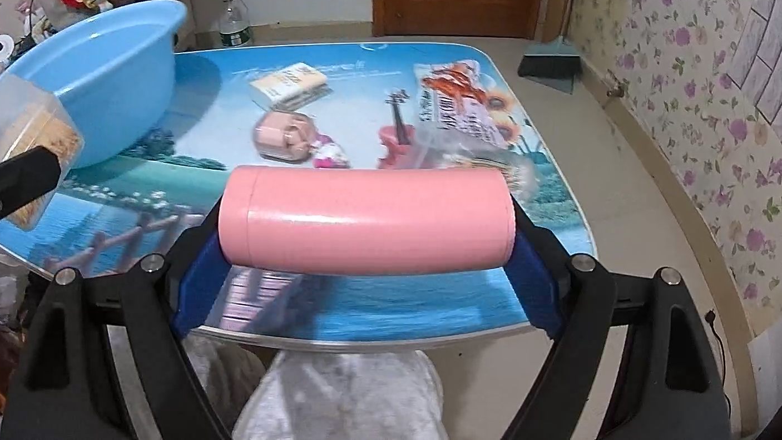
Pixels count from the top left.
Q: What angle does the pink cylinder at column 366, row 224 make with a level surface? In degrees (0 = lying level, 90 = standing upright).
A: 2°
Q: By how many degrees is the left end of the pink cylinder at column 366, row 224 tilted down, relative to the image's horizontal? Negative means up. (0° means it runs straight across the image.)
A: -1
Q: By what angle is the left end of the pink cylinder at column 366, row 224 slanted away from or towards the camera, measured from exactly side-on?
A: 2° towards
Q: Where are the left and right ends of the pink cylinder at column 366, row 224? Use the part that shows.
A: column 218, row 214 and column 514, row 218
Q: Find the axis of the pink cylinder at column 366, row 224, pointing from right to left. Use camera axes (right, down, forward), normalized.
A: [-1.00, 0.00, -0.09]
